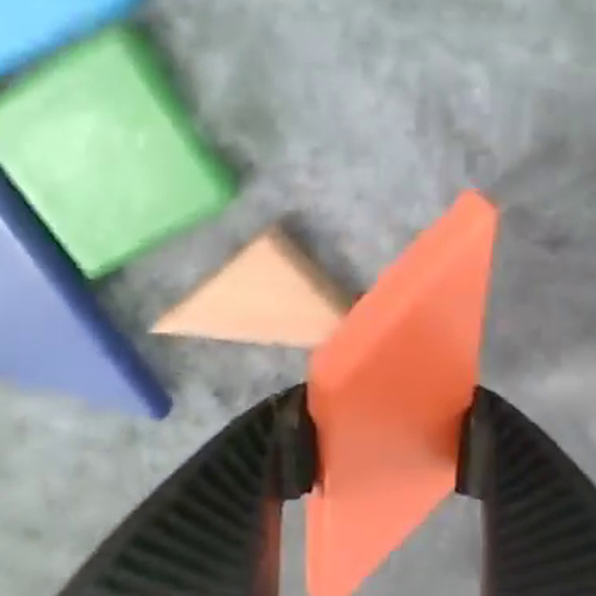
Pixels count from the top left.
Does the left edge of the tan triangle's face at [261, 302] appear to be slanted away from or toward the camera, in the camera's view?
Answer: Away from the camera.
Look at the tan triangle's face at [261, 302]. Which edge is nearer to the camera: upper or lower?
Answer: The upper edge.
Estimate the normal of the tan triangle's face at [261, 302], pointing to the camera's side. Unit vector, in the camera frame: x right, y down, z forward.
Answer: [-0.16, 0.47, -0.87]
